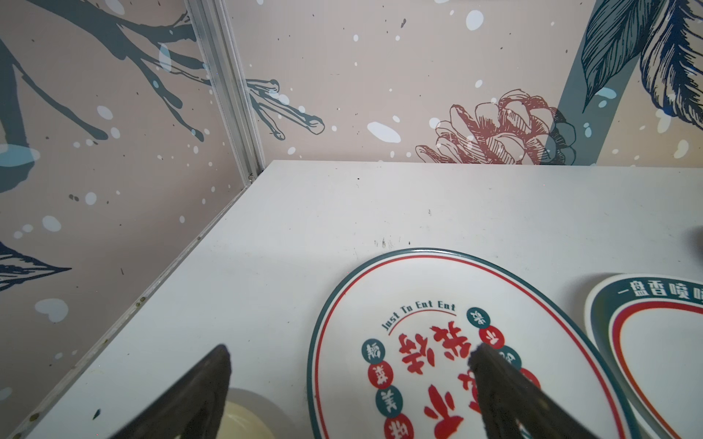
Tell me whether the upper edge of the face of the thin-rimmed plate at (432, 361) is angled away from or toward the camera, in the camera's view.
away
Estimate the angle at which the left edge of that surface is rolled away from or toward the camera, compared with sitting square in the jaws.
away by 3 degrees
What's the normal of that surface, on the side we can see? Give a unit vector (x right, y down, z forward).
[-0.05, -0.80, -0.60]
